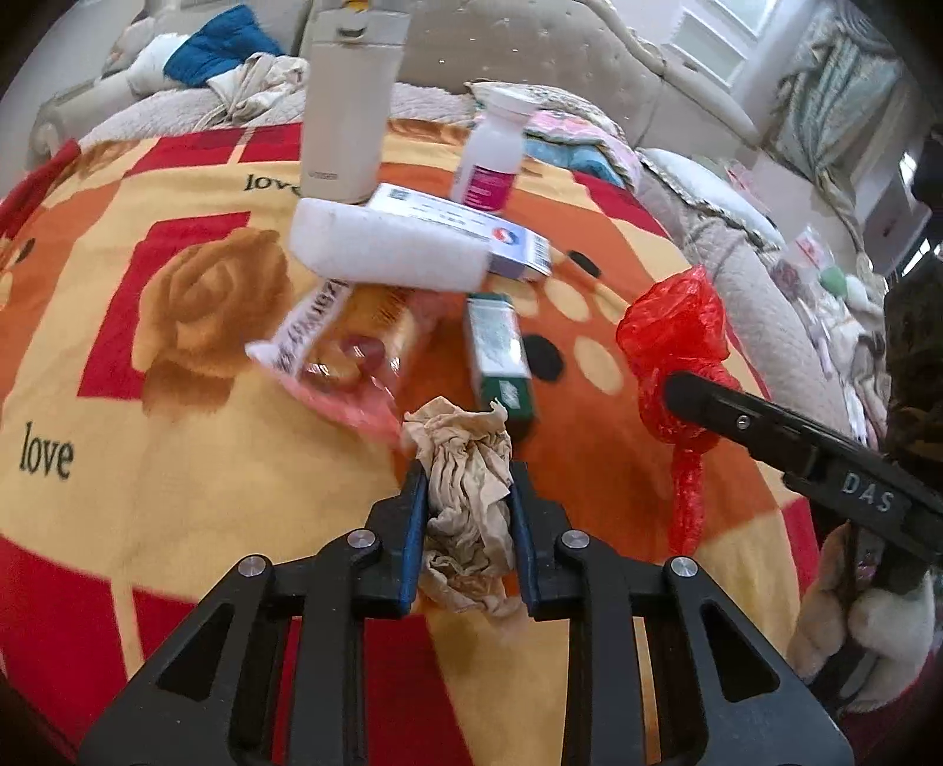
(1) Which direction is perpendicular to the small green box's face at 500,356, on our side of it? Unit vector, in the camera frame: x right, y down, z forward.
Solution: x=0.29, y=-0.52, z=-0.80
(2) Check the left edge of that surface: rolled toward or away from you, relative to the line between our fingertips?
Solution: toward
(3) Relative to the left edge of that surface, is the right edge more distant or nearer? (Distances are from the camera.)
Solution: more distant
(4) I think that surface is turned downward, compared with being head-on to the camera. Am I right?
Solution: no
